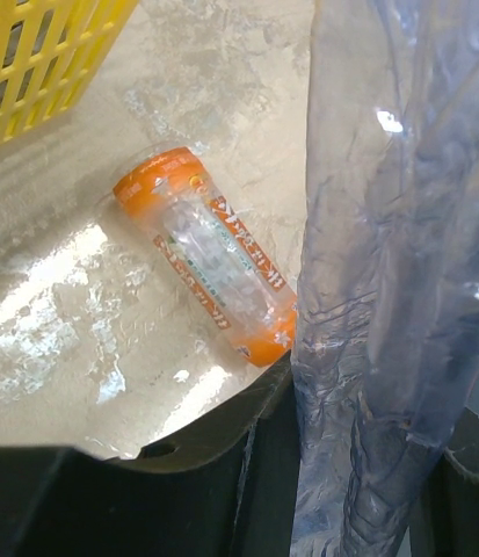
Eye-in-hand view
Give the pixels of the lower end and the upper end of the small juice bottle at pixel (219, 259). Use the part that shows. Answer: (286, 353) and (146, 155)
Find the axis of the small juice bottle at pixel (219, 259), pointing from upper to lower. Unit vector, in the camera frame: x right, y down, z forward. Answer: [0.56, 0.83, 0.07]
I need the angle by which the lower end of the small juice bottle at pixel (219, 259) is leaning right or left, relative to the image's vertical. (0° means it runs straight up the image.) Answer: right by 35 degrees
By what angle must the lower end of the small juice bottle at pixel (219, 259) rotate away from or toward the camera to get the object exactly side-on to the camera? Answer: turn it toward the camera by 1 degree
